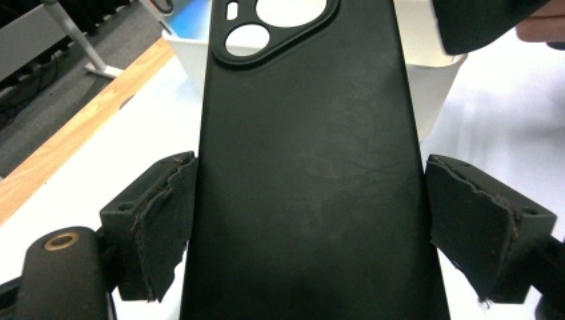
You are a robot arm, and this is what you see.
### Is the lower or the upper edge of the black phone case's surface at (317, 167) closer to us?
Lower

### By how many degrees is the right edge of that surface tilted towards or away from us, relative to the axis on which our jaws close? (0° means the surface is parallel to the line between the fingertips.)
Towards by 3°

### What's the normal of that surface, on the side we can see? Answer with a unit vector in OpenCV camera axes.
(-0.05, -0.34, -0.94)

